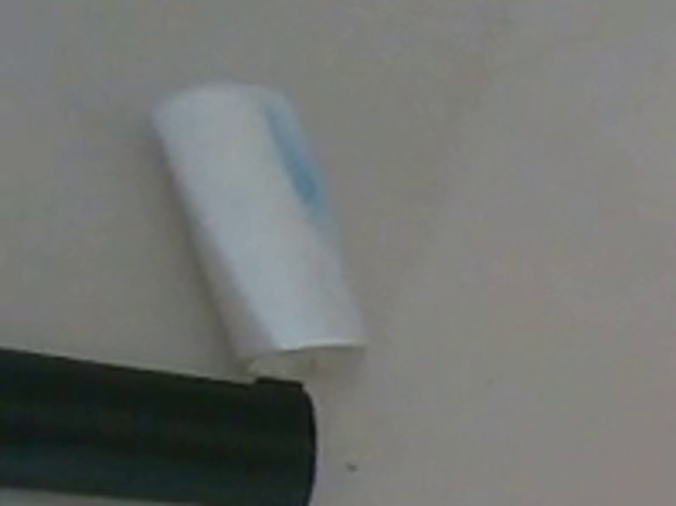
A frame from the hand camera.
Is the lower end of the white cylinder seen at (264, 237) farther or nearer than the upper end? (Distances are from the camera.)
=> nearer
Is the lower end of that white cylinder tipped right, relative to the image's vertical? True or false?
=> true
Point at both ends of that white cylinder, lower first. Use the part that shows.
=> (308, 377) and (215, 86)
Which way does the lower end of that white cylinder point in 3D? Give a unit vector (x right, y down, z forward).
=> x=0.20, y=0.94, z=-0.27
